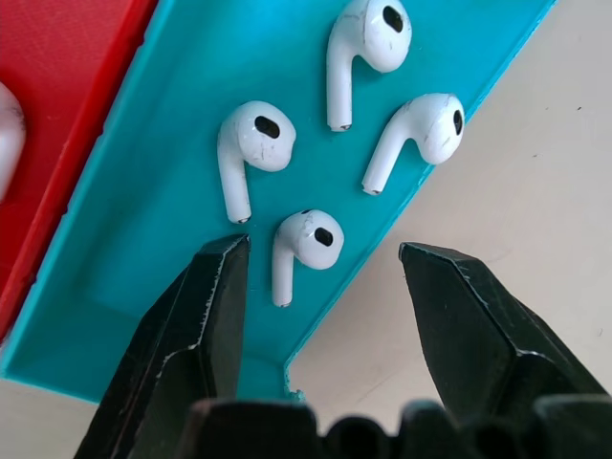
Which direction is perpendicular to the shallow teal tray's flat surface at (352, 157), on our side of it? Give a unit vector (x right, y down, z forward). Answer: (0.19, 0.38, -0.91)
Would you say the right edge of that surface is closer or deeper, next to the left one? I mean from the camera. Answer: deeper
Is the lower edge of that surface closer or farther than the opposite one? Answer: farther
